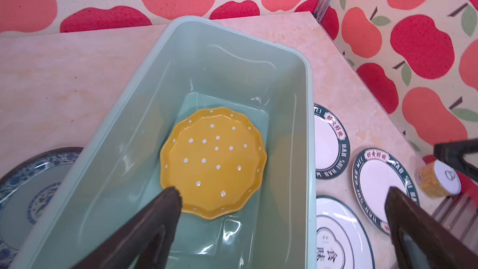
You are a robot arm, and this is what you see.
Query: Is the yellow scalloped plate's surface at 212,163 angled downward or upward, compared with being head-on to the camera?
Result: Up.
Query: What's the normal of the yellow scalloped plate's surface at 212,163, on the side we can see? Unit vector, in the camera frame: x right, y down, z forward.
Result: (0.15, -0.38, -0.91)
